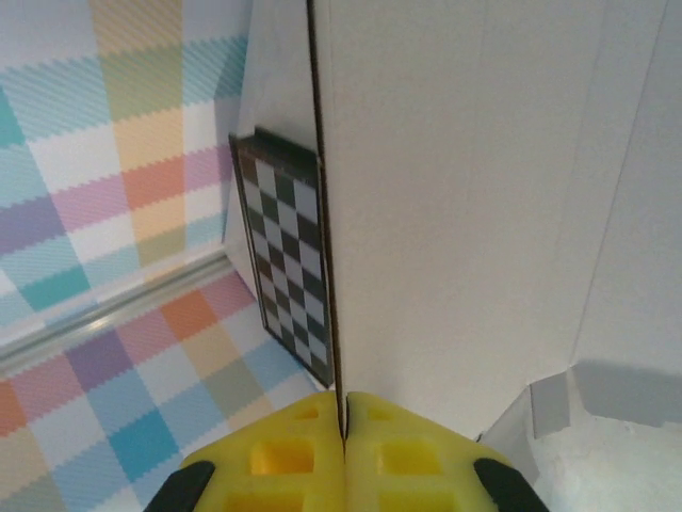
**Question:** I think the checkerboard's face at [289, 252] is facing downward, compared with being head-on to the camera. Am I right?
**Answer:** Yes.

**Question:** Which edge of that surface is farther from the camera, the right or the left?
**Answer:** Left.

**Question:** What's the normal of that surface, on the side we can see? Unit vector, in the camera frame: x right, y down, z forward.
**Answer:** (-0.75, 0.40, -0.53)

